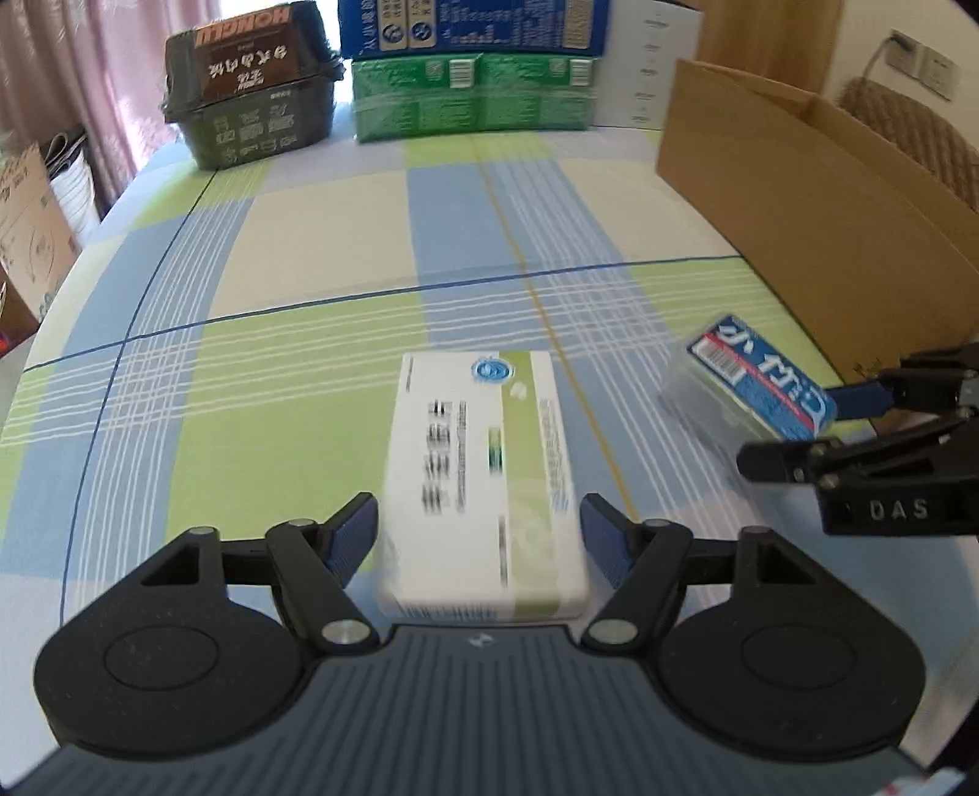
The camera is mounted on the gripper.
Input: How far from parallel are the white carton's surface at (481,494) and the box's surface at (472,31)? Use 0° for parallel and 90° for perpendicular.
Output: 85 deg.
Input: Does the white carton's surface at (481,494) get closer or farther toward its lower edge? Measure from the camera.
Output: Closer.
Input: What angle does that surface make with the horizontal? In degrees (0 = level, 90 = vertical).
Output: 6 deg.
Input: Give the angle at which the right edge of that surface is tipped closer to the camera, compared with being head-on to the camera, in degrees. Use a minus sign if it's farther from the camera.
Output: 0
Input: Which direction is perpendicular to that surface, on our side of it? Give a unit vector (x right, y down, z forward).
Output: [0.01, -0.67, -0.74]
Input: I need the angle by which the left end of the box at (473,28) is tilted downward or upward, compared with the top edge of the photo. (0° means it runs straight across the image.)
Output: 0 deg.
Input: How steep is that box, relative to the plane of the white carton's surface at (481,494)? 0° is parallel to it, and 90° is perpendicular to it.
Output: 1 deg.
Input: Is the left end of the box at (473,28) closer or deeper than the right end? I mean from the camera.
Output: Closer.
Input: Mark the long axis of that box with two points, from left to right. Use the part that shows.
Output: (339,37) and (606,39)
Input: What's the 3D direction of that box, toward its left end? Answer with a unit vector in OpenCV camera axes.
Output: [-0.98, 0.13, -0.17]
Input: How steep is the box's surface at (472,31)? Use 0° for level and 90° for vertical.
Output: 89 deg.
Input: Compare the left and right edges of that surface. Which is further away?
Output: Right.
